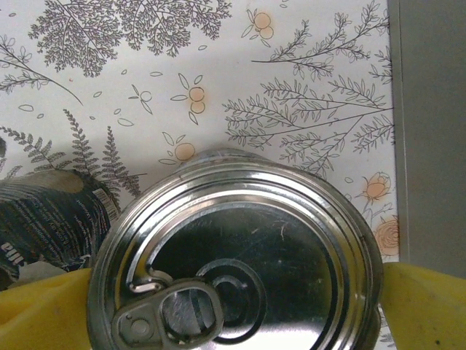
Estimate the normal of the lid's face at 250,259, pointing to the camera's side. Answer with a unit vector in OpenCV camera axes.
[0.05, 0.02, -1.00]
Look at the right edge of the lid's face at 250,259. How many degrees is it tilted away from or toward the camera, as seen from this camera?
6 degrees away from the camera
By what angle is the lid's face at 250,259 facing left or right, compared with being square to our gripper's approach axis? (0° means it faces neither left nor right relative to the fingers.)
4 degrees right
